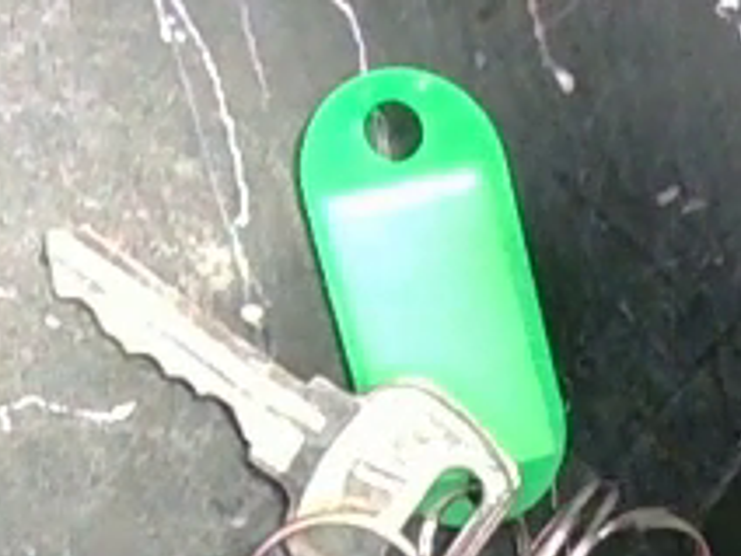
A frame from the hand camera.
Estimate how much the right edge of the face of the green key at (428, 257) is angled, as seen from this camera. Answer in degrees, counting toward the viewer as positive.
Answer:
-8
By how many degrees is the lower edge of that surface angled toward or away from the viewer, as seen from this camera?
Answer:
8 degrees toward the viewer
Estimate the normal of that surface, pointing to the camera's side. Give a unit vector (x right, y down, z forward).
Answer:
[0.10, -0.12, -0.99]
